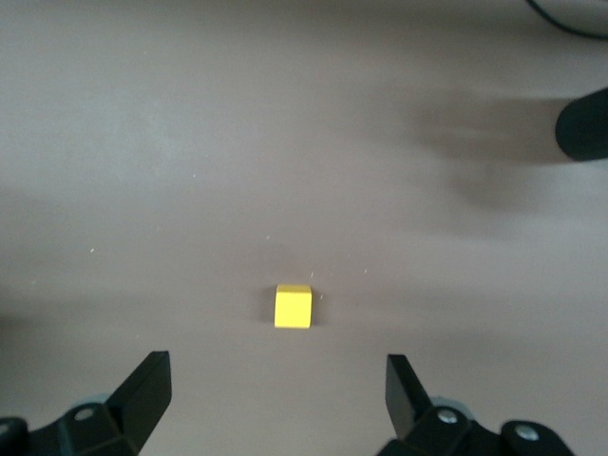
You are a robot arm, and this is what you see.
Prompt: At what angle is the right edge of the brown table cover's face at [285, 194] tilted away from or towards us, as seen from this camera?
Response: Towards by 3°.

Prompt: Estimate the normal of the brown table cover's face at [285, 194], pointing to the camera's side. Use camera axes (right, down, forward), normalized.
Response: [0.00, 0.07, -1.00]

